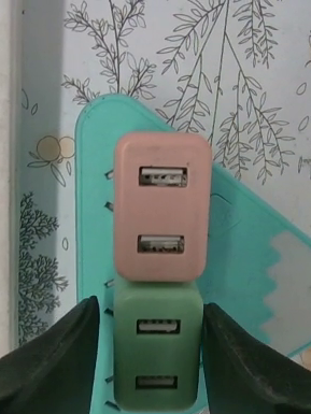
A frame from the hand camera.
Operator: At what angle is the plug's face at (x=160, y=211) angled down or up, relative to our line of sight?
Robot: Down by 11°.
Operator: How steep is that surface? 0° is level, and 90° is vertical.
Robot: 11°.
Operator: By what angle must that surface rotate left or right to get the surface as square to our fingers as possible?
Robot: Turn it left by 4°.
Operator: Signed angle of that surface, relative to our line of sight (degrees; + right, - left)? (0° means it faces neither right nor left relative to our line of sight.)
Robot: 4
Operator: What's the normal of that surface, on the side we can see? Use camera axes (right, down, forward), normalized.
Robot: (0.05, 0.18, -0.98)
